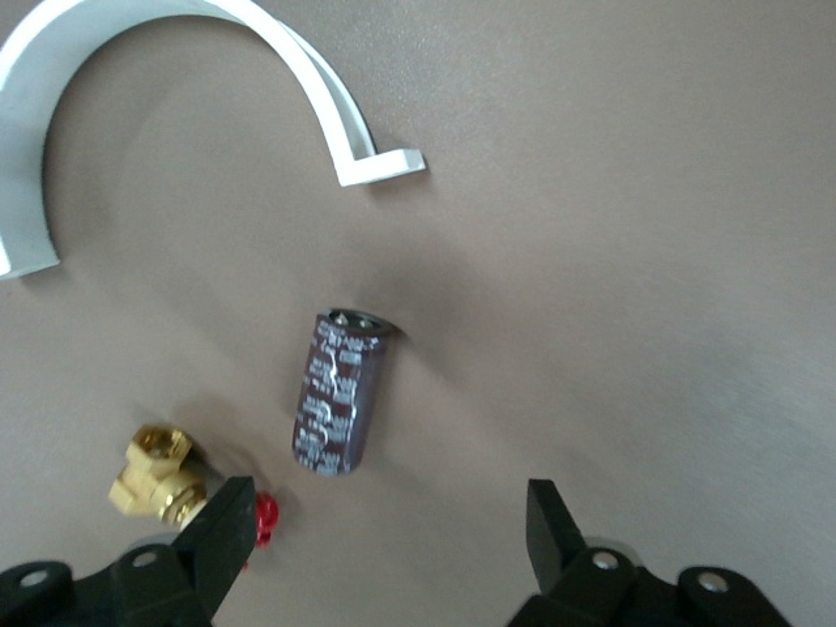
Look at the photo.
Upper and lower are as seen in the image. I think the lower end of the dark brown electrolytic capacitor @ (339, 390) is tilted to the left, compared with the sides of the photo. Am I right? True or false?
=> True
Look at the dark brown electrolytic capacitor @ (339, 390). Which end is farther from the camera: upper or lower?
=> Lower
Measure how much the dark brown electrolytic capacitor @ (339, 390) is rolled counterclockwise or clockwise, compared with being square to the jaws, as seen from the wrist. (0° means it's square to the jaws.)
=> 14 degrees CW
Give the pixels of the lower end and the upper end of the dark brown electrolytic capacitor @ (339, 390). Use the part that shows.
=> (323, 474) and (354, 311)
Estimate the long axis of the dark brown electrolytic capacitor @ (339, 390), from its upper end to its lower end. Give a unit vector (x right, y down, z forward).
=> x=-0.21, y=0.95, z=0.24
